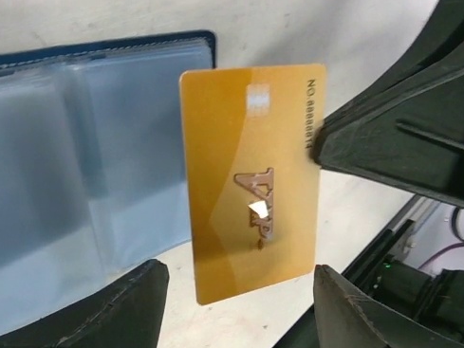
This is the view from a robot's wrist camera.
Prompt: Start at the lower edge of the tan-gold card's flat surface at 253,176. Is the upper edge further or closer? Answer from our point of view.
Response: closer

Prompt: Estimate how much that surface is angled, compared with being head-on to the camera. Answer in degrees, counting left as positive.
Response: -24

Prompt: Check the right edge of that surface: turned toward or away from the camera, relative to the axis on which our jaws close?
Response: away

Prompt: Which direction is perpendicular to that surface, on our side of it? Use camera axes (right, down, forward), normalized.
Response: (0.34, 0.27, -0.90)

